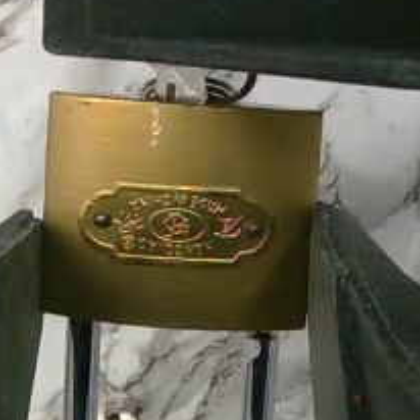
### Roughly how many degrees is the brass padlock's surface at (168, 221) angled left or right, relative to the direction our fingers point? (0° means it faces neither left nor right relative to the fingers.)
1° left

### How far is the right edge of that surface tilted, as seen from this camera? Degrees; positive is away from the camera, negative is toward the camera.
-4

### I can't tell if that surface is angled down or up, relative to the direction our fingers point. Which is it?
Up

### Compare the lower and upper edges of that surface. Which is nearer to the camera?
The upper edge

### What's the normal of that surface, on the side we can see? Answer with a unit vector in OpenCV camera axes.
[-0.01, 0.24, -0.97]

